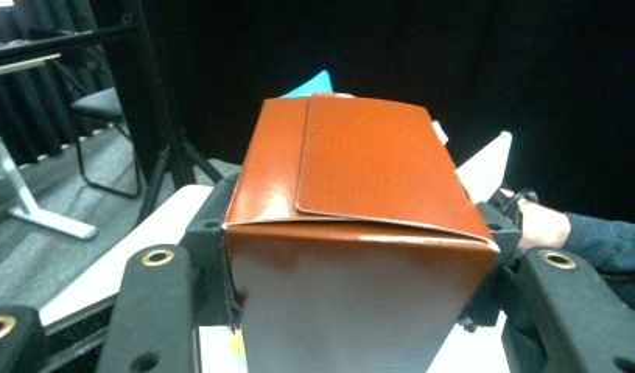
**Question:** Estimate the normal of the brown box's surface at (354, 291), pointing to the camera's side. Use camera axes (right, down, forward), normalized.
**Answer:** (-0.01, 0.57, -0.82)

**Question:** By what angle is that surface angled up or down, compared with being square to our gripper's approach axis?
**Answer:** down by 18 degrees

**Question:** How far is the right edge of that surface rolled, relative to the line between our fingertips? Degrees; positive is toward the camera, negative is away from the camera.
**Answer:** 2

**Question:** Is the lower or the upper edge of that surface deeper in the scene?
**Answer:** the lower edge

